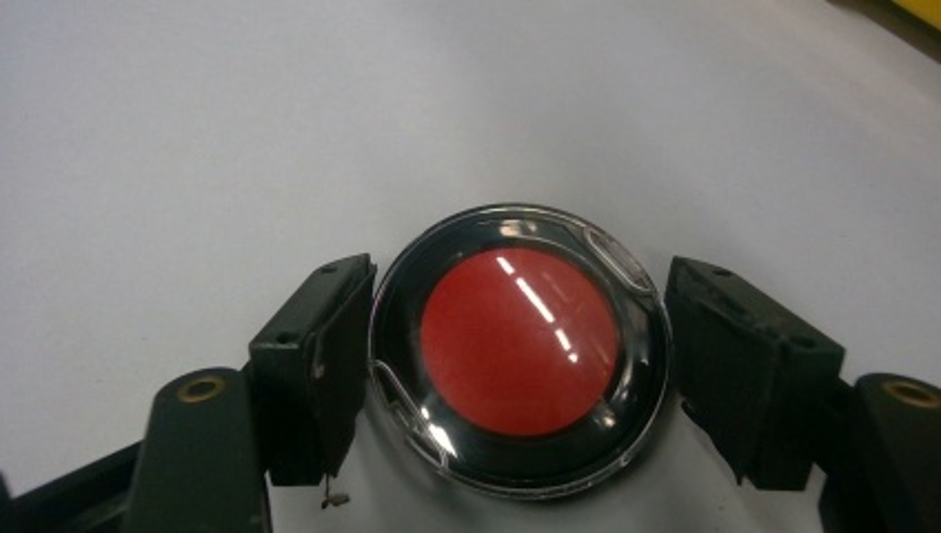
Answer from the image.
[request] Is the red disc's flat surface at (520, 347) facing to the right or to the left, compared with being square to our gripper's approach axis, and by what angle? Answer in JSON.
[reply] {"direction": "left", "degrees": 1}
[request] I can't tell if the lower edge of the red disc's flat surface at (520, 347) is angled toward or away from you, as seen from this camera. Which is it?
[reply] Toward.
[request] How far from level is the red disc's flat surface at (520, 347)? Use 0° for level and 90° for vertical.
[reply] 0°.
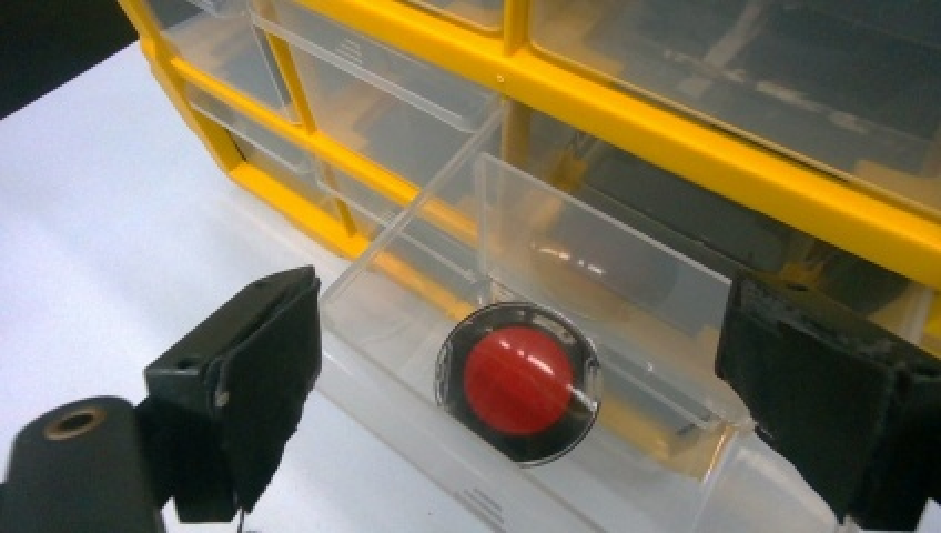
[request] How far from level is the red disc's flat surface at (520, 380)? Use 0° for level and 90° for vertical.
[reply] 14°.
